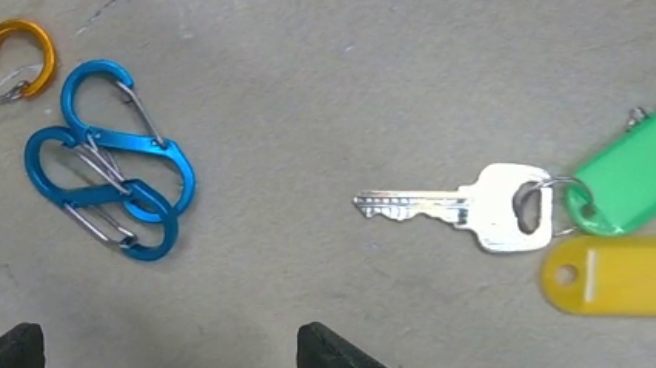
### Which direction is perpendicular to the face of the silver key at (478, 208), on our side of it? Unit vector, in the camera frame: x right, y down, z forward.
x=0.12, y=-0.07, z=-0.99

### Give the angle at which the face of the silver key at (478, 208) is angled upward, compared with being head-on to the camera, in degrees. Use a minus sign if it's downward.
2

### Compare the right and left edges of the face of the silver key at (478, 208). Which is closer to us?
left

